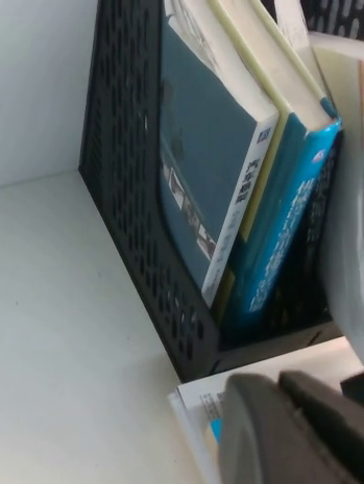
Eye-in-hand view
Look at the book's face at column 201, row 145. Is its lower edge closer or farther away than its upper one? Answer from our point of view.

Farther away.

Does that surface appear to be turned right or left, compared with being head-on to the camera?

Left.

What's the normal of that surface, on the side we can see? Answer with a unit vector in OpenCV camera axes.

x=-0.89, y=0.31, z=-0.34

